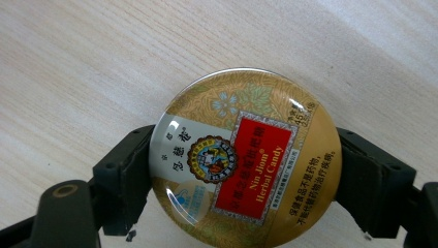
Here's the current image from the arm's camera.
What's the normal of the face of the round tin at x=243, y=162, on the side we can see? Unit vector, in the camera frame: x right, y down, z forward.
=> (-0.04, 0.17, -0.98)
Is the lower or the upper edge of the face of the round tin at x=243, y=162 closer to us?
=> the upper edge
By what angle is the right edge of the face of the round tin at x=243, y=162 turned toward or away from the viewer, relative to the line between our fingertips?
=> toward the viewer by 3°
